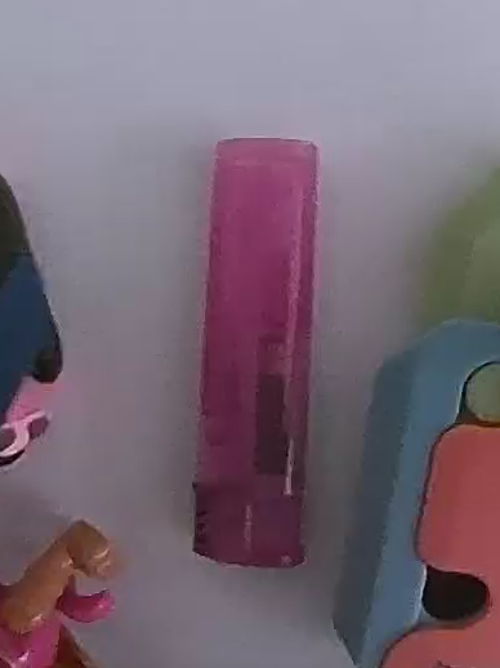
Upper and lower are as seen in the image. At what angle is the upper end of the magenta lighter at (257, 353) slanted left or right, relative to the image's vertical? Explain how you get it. Ends: upper (262, 138); lower (254, 566)
Result: Right by 1°
